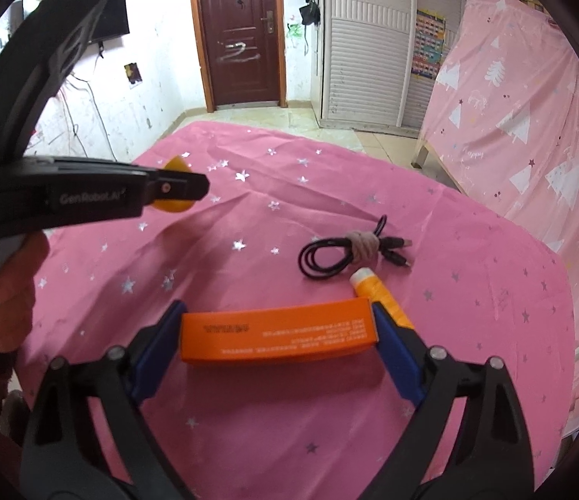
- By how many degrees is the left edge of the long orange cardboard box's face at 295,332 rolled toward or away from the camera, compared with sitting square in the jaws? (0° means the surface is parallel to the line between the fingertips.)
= 3° away.
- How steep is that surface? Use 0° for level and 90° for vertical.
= 5°.
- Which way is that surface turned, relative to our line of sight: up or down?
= Up.
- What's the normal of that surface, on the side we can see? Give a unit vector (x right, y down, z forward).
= (0.00, -0.52, -0.85)
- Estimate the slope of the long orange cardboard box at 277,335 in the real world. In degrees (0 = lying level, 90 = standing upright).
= 0°.
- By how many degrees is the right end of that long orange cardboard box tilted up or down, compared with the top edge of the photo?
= 6° up.
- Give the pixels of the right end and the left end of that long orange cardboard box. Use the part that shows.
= 374,319 and 179,340
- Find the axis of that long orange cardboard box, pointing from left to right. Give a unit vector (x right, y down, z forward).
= (0.99, -0.10, 0.08)
